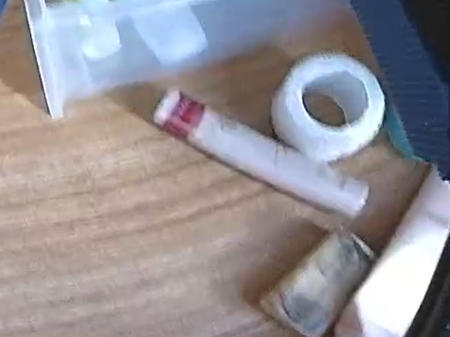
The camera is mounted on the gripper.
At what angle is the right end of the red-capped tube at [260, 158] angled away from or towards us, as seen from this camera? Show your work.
Ends: right [365, 207]; left [158, 102]
Axis, left to right (right, down, forward): x=0.86, y=0.51, z=0.04
Result: away from us by 5 deg

